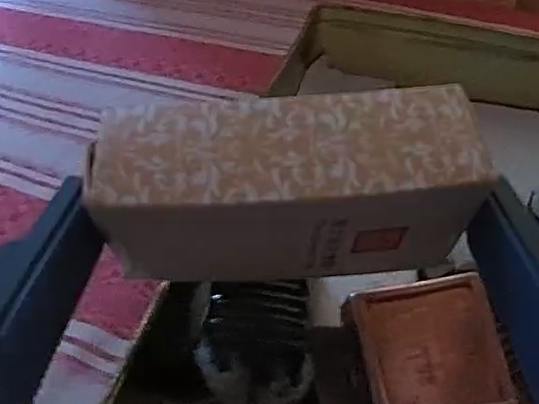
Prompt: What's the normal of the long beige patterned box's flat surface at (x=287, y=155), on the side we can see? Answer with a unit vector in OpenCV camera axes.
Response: x=0.03, y=-0.47, z=-0.88

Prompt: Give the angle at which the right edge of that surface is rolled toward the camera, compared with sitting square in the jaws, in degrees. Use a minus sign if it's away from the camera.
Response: -2

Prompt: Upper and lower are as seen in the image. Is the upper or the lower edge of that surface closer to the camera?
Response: Lower.

